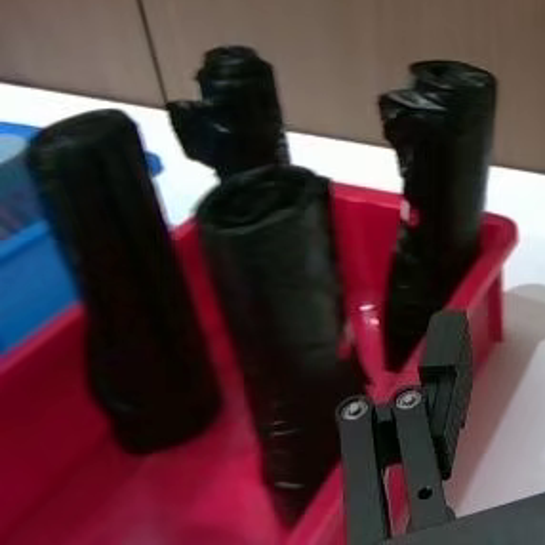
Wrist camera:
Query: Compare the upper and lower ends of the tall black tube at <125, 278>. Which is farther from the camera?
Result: The lower end
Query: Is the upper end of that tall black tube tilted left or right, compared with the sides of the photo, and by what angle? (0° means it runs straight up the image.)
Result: 16° left
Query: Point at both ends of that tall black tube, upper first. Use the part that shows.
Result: <78, 115> and <173, 445>
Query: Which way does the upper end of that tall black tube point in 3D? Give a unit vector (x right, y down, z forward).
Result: (-0.19, -0.81, -0.55)
